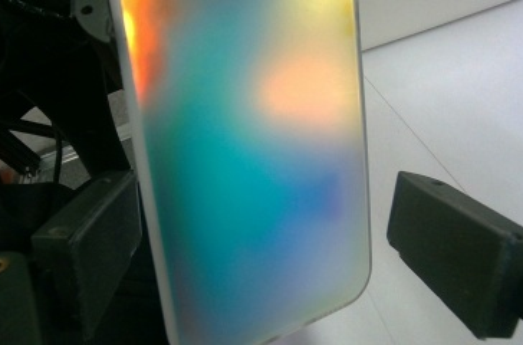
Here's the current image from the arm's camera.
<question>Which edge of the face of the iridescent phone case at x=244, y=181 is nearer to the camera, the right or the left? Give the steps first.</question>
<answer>Normal (right, down, forward): [0.35, 0.10, -0.93]
Result: left</answer>
